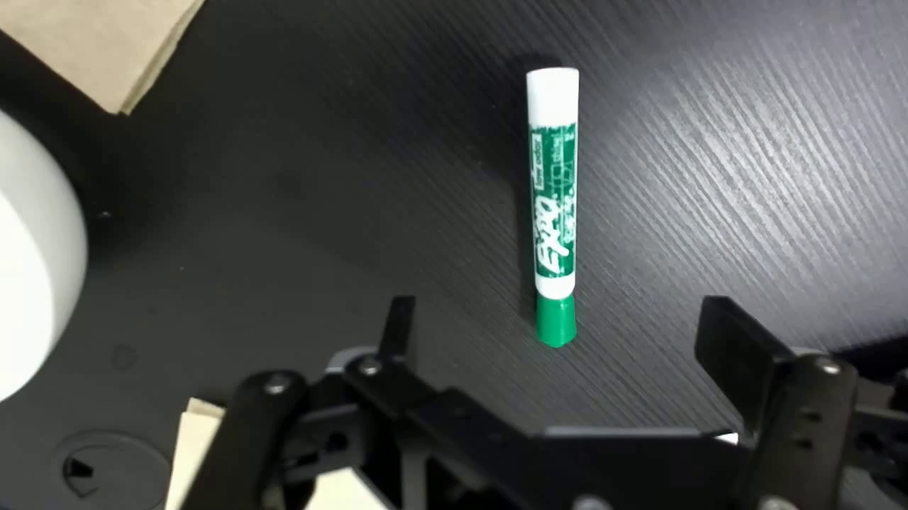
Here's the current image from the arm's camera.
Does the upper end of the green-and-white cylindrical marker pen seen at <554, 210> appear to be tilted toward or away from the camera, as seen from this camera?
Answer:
Toward the camera.
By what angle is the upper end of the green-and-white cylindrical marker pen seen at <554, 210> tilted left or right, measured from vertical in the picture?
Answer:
0 degrees.
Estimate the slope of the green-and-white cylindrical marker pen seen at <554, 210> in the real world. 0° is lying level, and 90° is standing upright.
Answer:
1 degree.
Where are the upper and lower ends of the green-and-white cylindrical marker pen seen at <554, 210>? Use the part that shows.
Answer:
<555, 67> and <553, 346>
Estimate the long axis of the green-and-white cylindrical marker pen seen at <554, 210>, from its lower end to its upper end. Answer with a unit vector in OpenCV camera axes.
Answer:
(-0.09, -0.88, -0.48)
